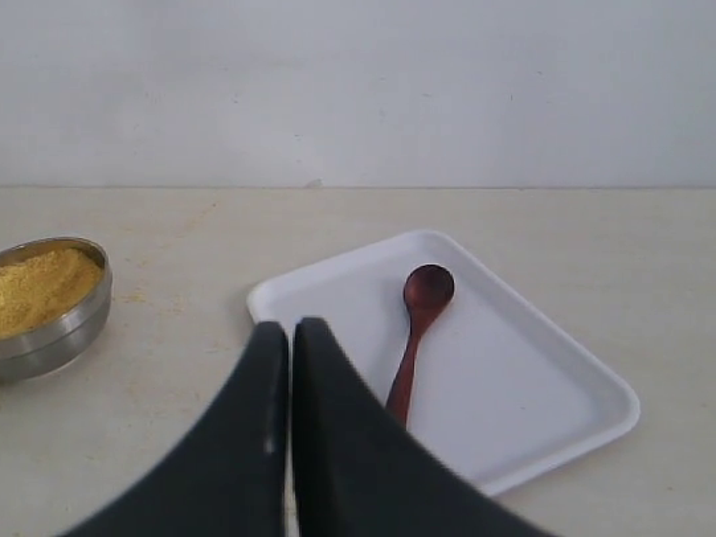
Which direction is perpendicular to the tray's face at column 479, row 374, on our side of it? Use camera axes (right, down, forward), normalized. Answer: (-0.08, -0.82, -0.57)
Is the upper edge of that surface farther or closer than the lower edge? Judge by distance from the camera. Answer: farther
